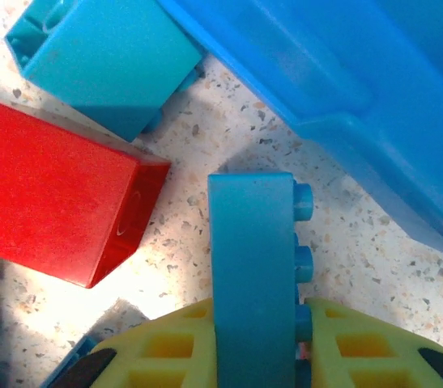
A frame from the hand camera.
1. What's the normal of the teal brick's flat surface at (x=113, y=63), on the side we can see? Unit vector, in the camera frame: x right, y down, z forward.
(0.49, 0.58, -0.65)
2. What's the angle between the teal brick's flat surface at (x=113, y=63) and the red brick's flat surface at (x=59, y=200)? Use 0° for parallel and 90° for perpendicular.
47°
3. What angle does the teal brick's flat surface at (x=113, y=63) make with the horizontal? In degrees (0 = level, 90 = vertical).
47°
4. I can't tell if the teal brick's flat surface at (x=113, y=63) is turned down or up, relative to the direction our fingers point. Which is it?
Down
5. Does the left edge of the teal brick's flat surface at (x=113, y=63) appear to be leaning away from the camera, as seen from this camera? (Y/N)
N
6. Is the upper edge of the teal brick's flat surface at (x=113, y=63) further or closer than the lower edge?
Closer
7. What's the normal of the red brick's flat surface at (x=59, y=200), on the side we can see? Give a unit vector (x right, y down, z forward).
(-0.04, 0.10, -0.99)
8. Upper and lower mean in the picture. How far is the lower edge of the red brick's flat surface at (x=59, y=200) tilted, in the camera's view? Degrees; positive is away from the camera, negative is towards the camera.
8
